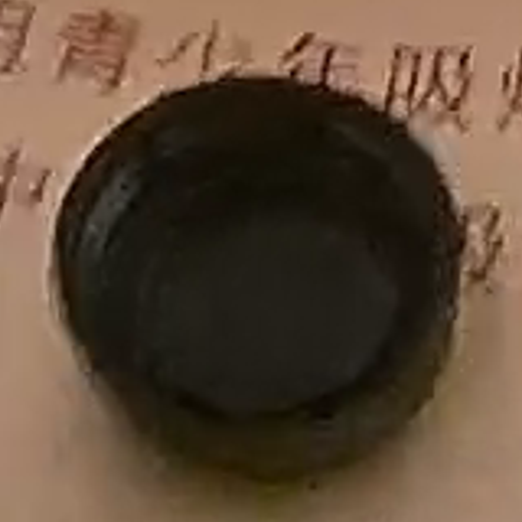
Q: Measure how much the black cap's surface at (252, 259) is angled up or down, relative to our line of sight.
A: 14 degrees up.
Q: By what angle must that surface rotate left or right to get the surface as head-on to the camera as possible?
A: Turn it 10 degrees right.
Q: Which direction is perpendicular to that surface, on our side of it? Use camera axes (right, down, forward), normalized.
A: (-0.16, -0.23, -0.96)
